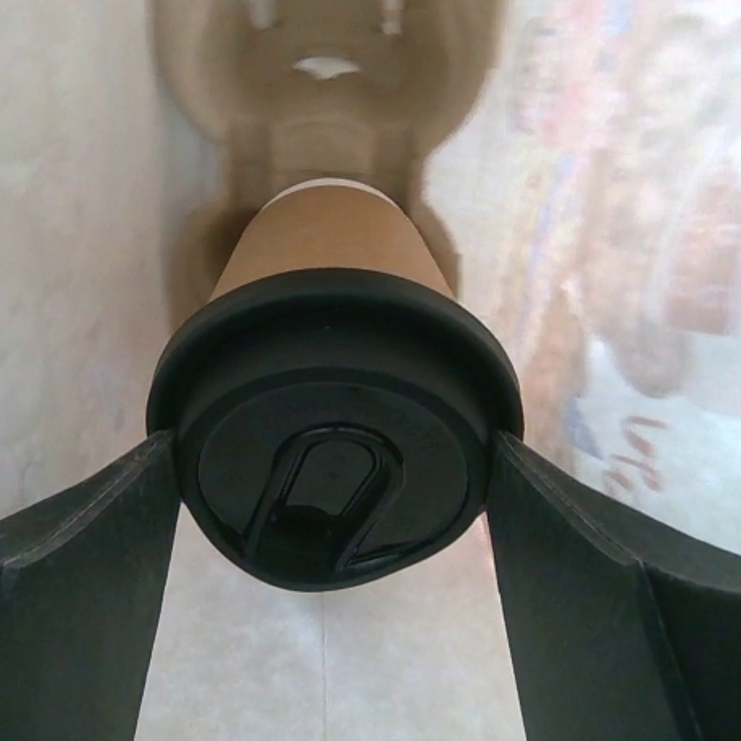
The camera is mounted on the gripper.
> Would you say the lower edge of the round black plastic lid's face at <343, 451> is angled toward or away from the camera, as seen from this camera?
away from the camera
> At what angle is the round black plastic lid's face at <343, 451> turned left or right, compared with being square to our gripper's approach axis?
0 degrees
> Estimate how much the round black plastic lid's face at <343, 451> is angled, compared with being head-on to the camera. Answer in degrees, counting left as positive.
0
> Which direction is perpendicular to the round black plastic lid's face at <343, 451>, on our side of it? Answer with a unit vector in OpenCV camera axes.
(0.04, 0.56, -0.83)
